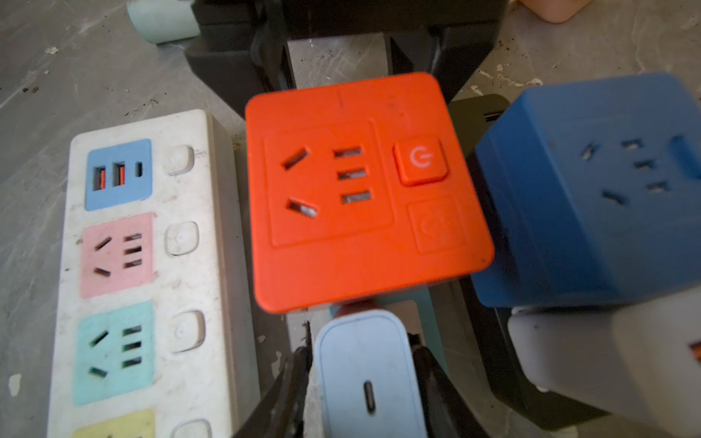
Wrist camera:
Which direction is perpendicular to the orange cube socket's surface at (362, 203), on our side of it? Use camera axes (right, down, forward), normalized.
[-0.01, -0.31, -0.95]

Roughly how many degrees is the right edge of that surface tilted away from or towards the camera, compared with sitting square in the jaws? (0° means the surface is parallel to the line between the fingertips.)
1° away from the camera

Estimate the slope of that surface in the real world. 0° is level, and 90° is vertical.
1°

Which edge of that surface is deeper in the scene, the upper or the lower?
The upper edge

